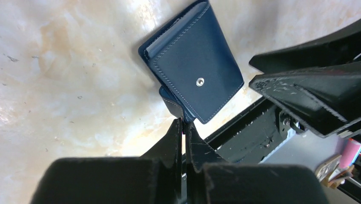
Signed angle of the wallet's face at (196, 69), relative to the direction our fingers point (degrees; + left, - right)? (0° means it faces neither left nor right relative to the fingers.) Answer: -34
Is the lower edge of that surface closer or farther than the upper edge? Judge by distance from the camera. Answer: farther
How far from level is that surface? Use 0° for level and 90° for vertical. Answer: 2 degrees
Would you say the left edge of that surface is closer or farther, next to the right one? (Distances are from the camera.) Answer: closer
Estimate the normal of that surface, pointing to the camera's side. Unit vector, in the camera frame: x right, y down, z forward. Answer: [0.51, 0.39, -0.77]
